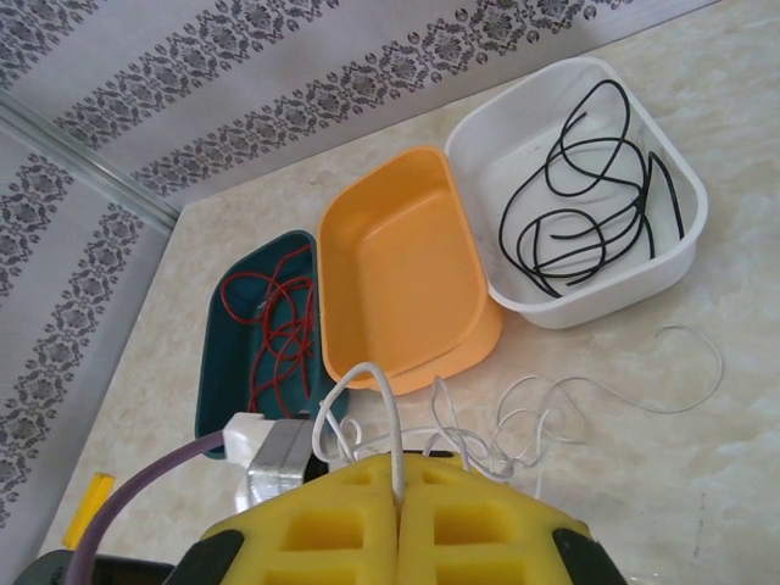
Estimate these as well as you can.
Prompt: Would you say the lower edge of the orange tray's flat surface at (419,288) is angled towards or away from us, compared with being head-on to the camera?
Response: Towards

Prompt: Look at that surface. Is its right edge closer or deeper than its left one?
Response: Closer

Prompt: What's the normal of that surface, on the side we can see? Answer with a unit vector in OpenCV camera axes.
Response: (-0.55, -0.45, -0.71)

